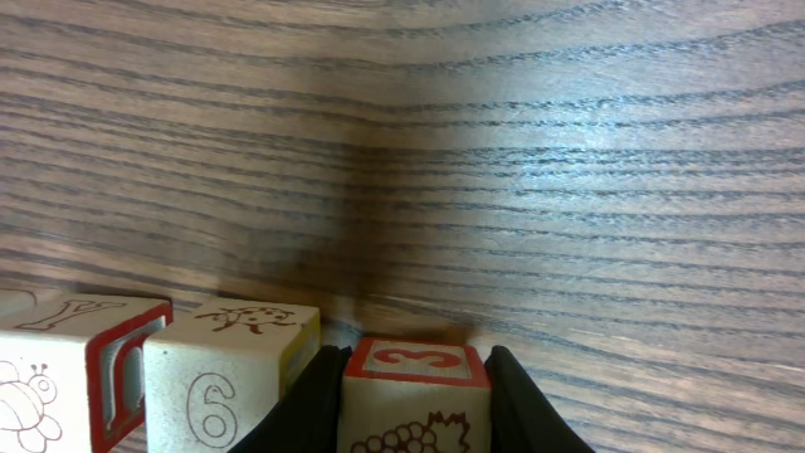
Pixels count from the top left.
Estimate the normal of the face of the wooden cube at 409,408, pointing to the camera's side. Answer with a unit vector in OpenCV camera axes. [-0.04, 0.01, -1.00]
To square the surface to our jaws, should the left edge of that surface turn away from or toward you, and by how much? Turn it toward me by 2 deg.
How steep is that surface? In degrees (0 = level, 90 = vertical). 8 deg.
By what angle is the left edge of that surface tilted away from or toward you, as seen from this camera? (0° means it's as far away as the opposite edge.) Away by 1 deg.
